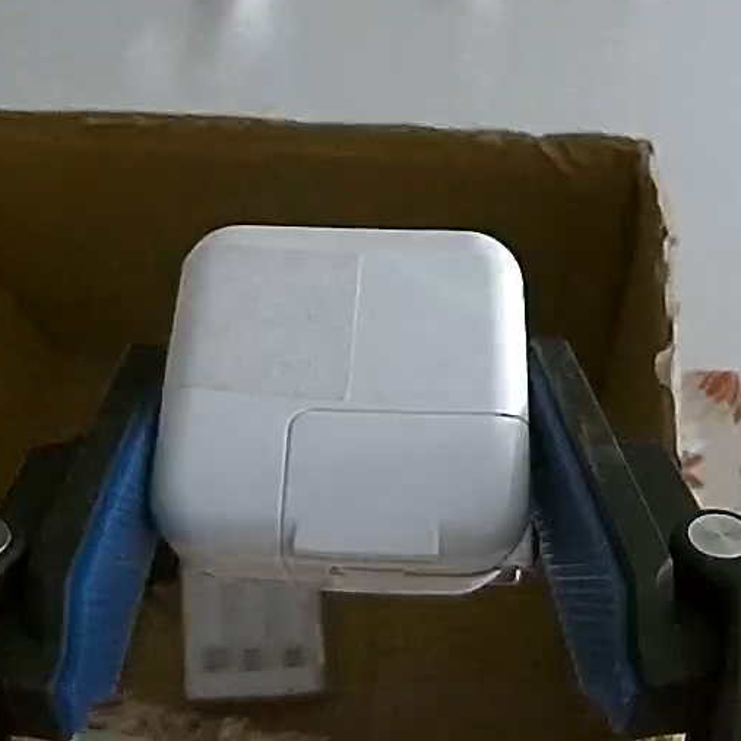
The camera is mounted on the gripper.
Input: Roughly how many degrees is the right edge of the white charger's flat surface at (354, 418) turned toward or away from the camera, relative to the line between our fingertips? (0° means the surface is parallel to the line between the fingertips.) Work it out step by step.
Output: Normal (right, down, forward): [0.02, -0.36, -0.93]
Line between the fingertips: [1.00, 0.00, 0.03]
Result: 1 degree toward
